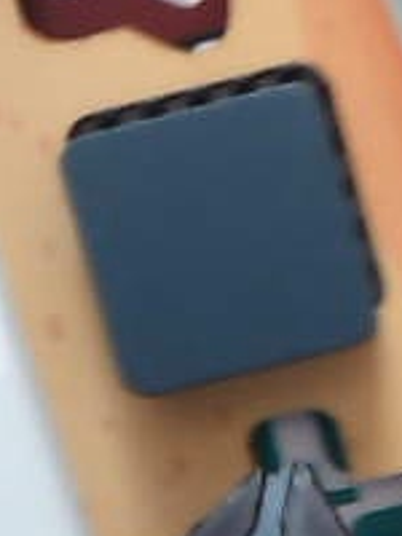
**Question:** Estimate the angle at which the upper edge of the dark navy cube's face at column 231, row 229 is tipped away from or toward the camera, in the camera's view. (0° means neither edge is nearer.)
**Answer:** toward the camera by 10 deg

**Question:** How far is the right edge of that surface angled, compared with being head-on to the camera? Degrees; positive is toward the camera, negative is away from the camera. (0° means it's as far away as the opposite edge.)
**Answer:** 3

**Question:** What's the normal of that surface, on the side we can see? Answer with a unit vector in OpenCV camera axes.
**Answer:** (-0.08, 0.20, -0.98)

